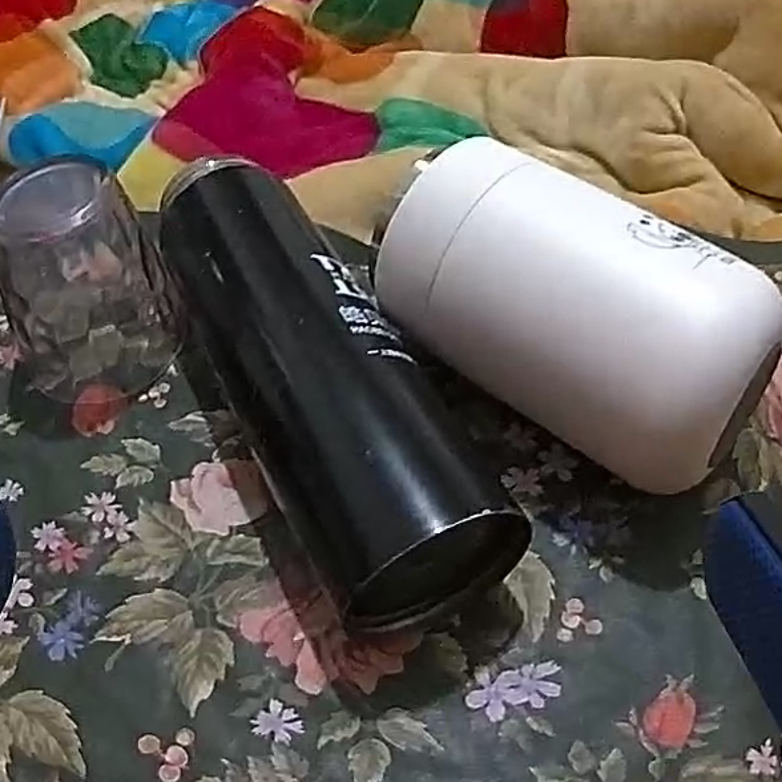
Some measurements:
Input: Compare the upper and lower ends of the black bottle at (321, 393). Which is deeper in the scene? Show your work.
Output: Ends: upper (190, 171); lower (457, 610)
Axis, lower to upper (right, down, forward): (-0.46, -0.67, 0.58)
Result: Upper.
